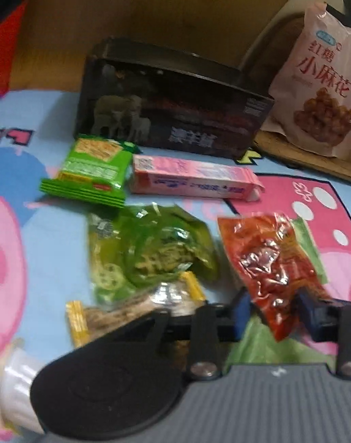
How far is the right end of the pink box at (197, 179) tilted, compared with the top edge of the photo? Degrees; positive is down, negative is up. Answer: 7
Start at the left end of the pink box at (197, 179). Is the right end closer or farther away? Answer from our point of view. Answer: Farther away
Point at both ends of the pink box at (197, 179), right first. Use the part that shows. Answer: (263, 189) and (131, 172)
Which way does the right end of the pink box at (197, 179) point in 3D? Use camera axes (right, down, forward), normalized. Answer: x=0.95, y=0.04, z=0.32
